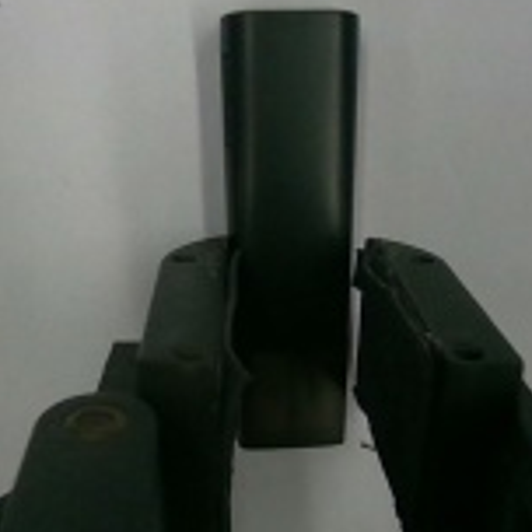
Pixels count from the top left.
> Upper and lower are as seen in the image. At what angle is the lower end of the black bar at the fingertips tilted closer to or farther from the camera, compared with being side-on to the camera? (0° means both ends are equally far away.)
12° farther from the camera.
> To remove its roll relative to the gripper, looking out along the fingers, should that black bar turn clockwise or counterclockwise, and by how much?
Turn it 3° clockwise.
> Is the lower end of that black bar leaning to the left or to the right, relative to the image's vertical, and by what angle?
2° to the right.
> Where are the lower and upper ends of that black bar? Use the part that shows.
(299,446) and (284,10)
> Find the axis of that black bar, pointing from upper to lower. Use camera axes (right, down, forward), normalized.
(0.04, 0.97, 0.24)
